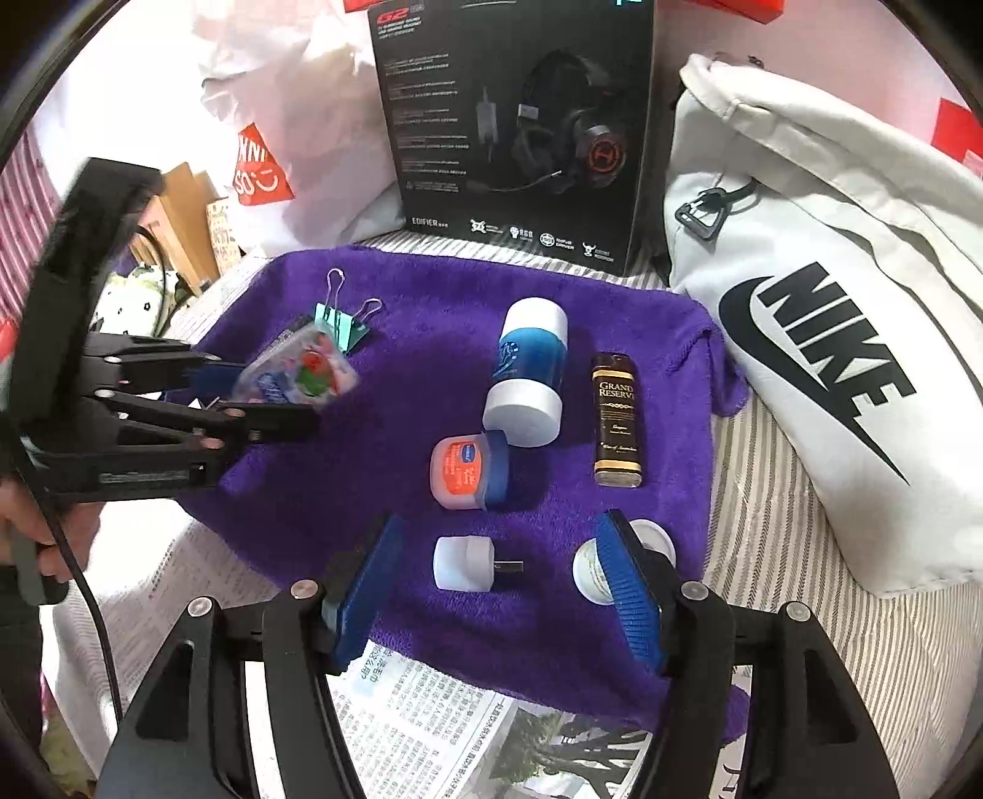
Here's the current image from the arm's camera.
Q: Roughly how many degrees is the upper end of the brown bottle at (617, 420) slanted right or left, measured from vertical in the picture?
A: 3° left.
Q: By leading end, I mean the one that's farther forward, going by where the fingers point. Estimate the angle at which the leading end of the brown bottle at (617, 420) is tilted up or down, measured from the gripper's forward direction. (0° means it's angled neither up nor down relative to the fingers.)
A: 42° up.
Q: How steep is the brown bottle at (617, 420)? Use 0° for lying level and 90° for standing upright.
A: 2°.
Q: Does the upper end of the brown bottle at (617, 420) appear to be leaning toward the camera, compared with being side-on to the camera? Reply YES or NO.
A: NO
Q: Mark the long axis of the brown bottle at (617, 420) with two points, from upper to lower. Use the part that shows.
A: (612, 351) and (620, 489)
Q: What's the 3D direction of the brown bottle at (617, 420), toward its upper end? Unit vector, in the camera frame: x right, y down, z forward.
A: (0.13, -0.80, 0.59)
